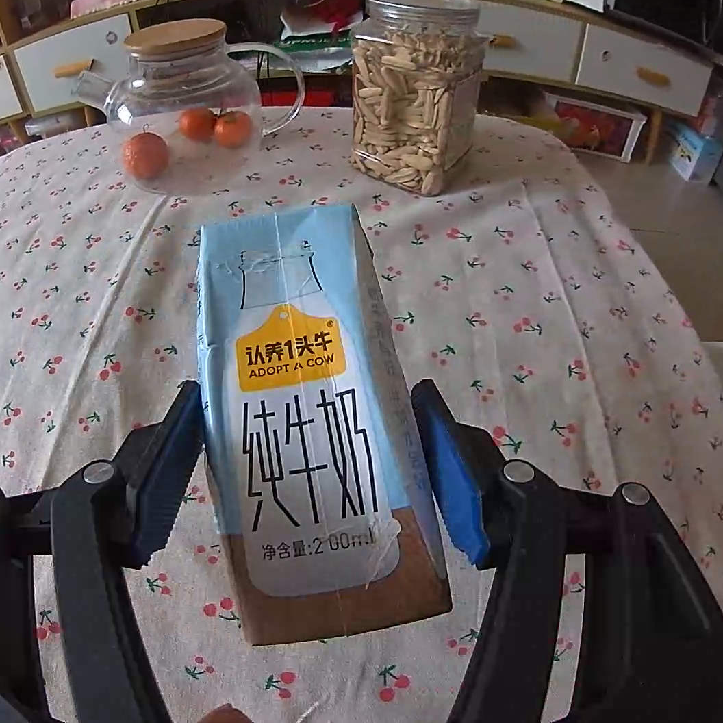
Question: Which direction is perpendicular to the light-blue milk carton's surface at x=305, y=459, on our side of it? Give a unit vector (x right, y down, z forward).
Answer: (0.05, -0.39, -0.92)

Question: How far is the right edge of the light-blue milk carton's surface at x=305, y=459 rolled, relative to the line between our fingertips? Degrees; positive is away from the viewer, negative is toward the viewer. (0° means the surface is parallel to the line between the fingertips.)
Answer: -4

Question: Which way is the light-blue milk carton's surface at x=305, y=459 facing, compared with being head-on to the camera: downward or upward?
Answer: upward

